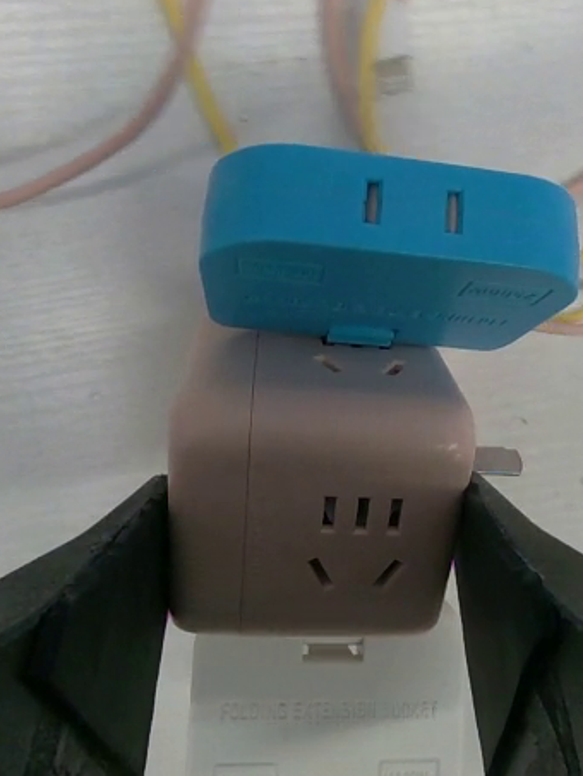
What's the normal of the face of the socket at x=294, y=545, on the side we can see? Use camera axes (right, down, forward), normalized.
(-0.01, 0.36, -0.93)
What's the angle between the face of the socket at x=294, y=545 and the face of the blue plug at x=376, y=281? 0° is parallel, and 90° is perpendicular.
54 degrees.
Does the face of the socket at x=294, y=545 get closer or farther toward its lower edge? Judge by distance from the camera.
Farther.
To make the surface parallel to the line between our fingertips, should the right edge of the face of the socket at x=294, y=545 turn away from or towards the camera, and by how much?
Turn it 4 degrees towards the camera.
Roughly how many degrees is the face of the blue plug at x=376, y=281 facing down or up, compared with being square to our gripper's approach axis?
25 degrees down.
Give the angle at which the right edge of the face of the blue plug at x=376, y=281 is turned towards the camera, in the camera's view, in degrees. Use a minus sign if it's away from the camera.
7
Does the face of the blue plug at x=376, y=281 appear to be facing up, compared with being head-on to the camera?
No.
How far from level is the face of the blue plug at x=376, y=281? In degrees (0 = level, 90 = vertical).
52 degrees.
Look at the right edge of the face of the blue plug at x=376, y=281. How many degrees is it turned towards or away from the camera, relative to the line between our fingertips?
3 degrees towards.
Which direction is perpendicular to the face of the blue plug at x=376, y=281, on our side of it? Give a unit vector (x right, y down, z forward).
(-0.09, 0.96, -0.26)
